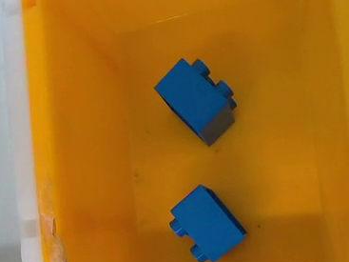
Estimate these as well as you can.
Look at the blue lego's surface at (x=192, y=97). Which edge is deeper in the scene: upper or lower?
the upper edge

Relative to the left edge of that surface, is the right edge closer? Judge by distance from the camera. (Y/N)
Y

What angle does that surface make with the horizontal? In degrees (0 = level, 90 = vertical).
1 deg

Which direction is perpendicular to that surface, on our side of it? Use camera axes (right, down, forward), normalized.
x=-0.25, y=-0.23, z=-0.94

